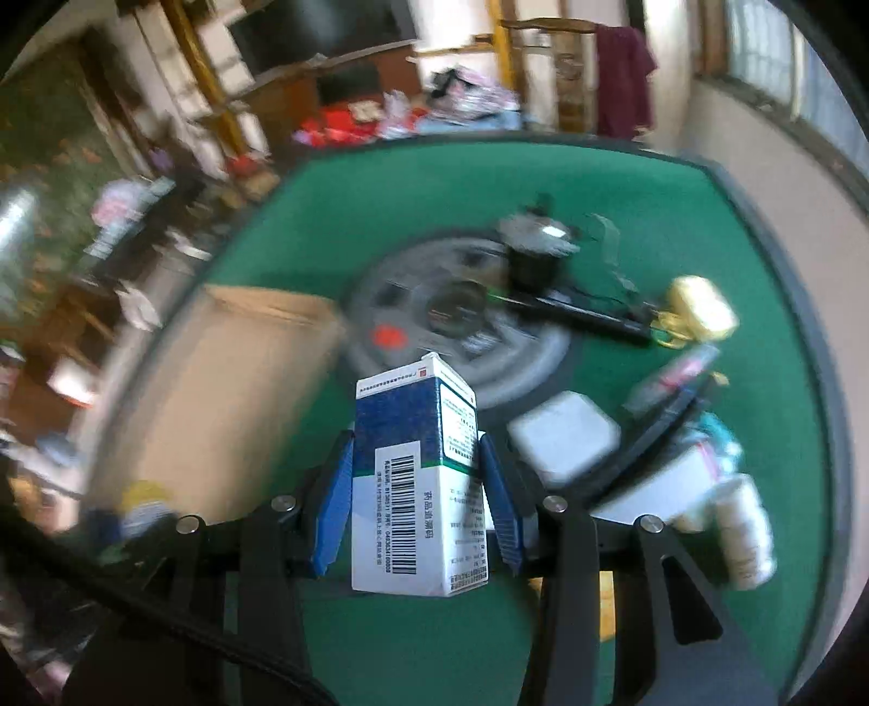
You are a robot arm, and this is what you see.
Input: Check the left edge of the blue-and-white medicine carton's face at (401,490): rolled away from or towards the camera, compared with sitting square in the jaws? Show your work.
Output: Normal (right, down, forward): (-0.43, -0.46, -0.78)
Line between the fingertips: (1.00, 0.00, 0.05)
Result: away
